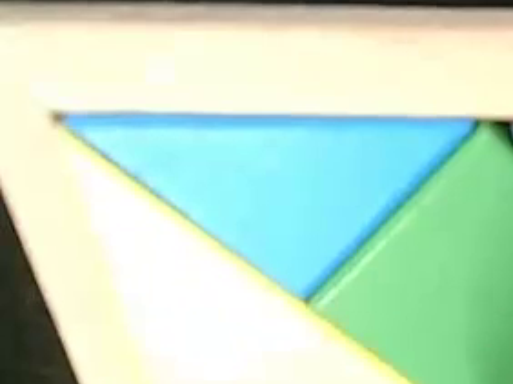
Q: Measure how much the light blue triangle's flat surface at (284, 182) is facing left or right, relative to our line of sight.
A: 21° left.
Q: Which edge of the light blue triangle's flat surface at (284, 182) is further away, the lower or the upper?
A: Lower.
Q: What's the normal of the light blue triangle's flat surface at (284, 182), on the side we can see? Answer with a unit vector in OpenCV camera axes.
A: x=-0.35, y=0.41, z=-0.84
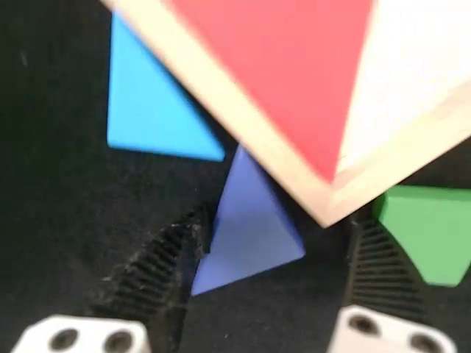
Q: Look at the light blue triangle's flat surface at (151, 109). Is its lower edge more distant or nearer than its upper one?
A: More distant.
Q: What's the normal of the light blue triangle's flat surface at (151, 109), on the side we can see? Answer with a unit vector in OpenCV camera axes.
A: x=-0.02, y=0.41, z=-0.91
